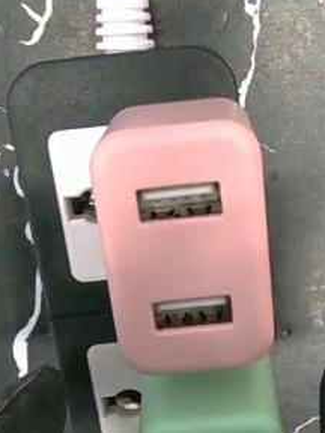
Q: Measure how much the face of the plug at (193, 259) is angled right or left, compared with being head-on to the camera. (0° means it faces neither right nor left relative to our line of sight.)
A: 0 deg
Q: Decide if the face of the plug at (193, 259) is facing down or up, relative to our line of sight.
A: Down
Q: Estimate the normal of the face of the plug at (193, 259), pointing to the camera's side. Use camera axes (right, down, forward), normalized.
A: [-0.04, 0.24, -0.97]
